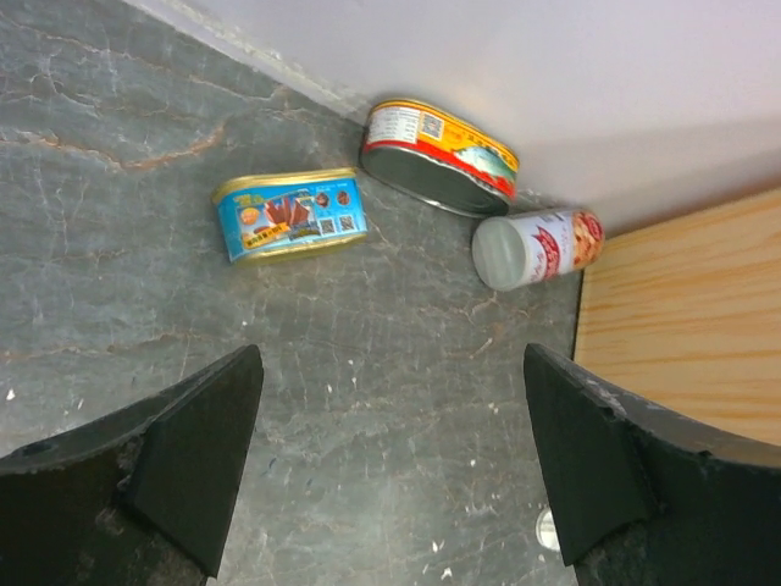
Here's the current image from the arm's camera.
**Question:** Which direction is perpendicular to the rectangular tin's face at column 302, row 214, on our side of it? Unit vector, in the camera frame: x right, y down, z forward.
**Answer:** [0.54, -0.11, -0.84]

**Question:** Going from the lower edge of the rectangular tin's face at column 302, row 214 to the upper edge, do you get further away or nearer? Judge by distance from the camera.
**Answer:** Further away.

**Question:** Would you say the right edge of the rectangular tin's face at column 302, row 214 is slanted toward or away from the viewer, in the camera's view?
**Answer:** Away.

